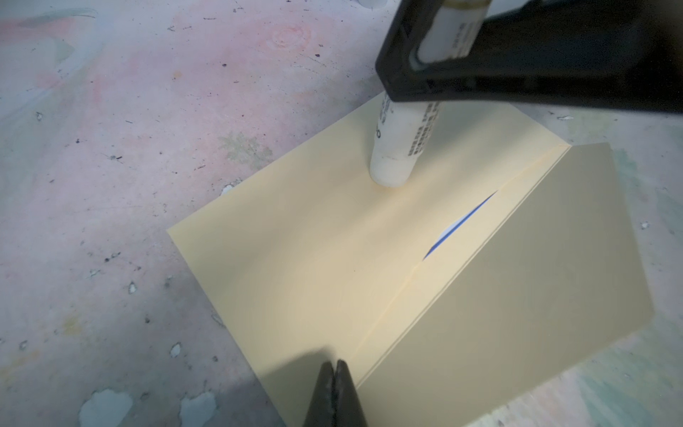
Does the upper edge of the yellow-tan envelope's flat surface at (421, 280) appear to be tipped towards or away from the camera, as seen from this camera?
Away from the camera.
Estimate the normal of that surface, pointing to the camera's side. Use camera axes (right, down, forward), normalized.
[0.07, -0.46, -0.88]
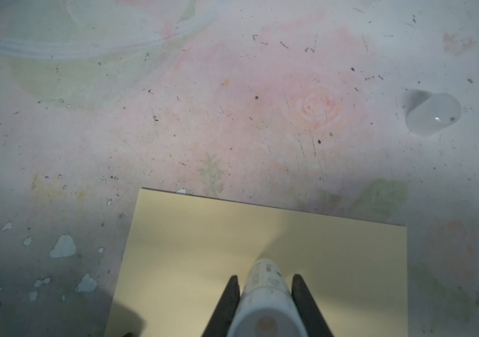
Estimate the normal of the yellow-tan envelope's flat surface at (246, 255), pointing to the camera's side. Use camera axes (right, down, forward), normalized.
[-0.14, -0.24, -0.96]
